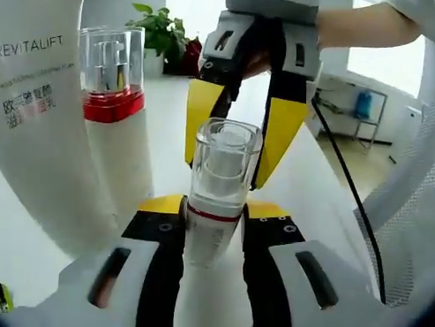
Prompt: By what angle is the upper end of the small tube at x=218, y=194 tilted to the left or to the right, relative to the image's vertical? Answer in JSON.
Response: {"direction": "right", "degrees": 12}

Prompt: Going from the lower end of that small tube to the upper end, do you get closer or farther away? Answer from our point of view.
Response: closer

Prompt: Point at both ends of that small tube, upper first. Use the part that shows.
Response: x=233, y=120 and x=200, y=266

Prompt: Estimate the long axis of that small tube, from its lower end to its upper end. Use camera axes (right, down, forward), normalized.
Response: [0.16, -0.88, -0.44]

